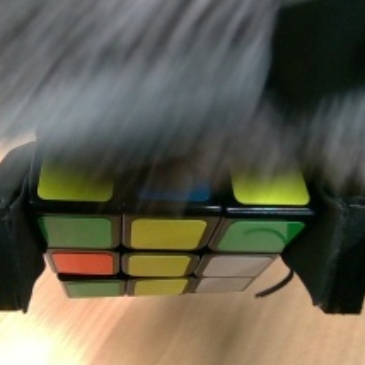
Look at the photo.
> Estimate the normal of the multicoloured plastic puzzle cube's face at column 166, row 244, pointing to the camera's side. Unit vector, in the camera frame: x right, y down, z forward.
[0.12, 0.77, -0.62]
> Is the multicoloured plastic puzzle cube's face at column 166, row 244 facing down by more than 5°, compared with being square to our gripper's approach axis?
yes
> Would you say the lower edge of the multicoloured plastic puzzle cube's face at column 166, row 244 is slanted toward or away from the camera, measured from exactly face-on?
away
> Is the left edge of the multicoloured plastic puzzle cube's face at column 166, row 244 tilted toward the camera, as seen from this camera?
yes
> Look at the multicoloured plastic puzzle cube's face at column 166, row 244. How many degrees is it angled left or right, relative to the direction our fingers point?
0°
